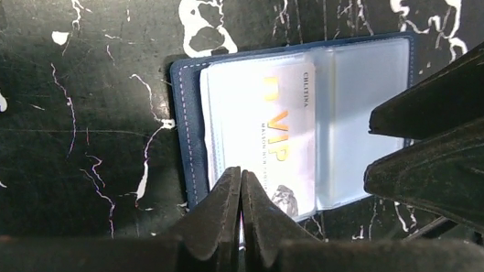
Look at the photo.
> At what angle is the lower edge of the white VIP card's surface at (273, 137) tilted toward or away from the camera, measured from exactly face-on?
16° away from the camera
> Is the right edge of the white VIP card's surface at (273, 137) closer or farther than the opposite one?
Farther
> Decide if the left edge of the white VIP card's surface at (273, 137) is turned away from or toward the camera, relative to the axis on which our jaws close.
Toward the camera
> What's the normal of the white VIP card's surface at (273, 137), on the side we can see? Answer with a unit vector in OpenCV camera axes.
x=0.46, y=0.23, z=-0.86
